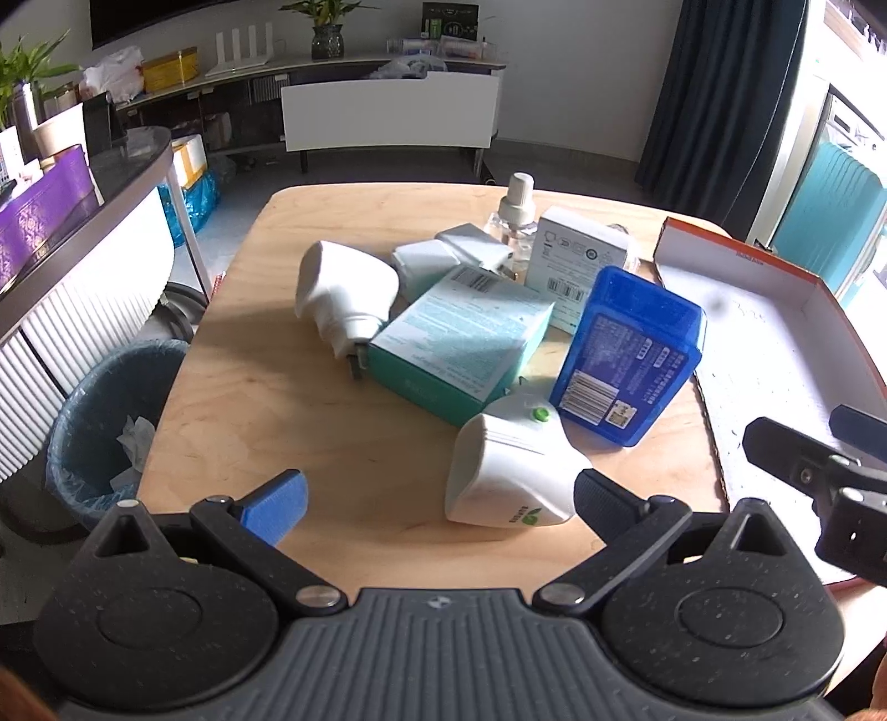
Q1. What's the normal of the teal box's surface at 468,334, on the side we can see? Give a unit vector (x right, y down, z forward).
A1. x=0.06, y=-0.66, z=-0.75

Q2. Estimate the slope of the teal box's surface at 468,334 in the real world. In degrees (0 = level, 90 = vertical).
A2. 1 degree.

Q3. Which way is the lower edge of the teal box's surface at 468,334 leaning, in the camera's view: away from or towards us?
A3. Towards us.

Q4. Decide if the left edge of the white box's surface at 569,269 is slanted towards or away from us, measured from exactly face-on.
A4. Away from us.

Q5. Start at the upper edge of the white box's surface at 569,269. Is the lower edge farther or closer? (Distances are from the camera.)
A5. Farther.

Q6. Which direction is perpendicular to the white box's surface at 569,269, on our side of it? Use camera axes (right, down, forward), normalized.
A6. x=-0.50, y=0.59, z=-0.63

